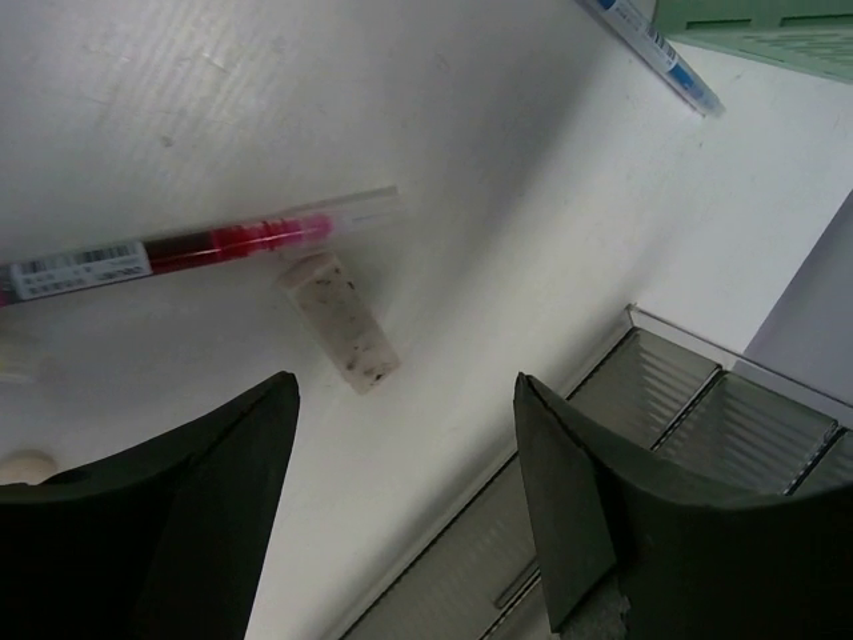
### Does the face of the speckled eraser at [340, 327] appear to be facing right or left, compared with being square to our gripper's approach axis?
Right

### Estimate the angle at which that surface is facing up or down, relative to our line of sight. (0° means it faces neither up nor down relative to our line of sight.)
Down by 25°

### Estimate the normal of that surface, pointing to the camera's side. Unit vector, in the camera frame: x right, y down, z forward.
[0.46, 0.38, -0.80]

